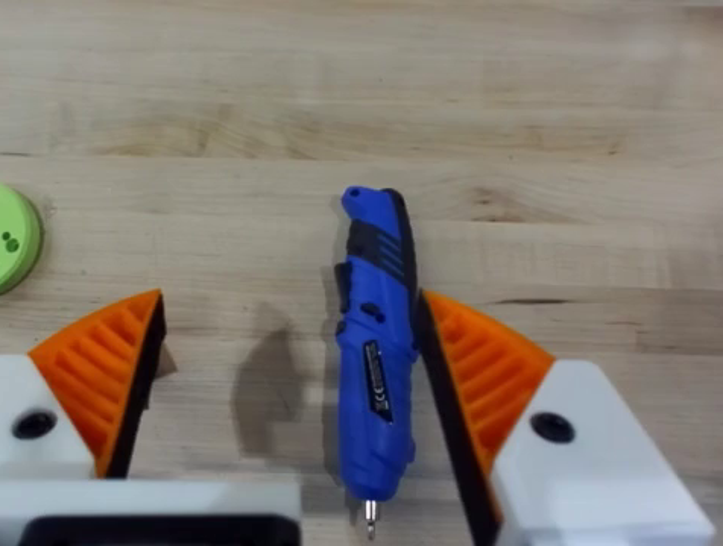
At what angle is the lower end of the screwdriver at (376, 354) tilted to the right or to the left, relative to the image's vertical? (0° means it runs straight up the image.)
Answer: 1 degree to the left
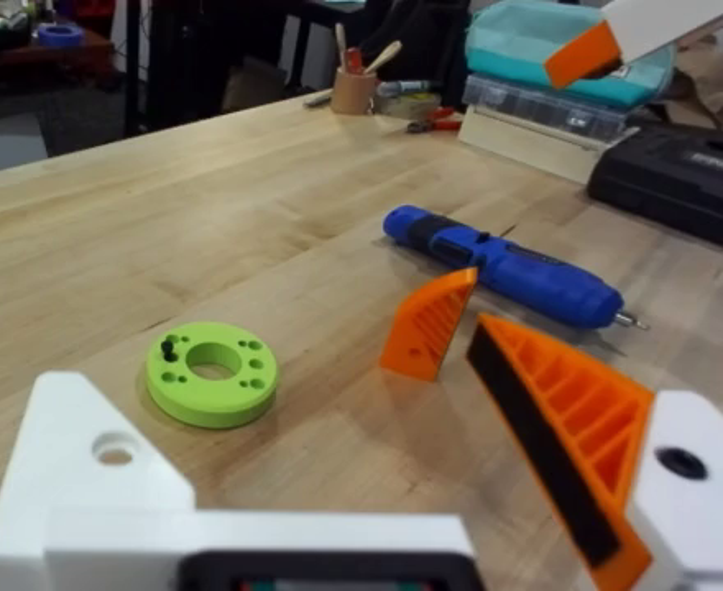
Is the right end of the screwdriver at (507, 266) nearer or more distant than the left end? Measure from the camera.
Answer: Nearer
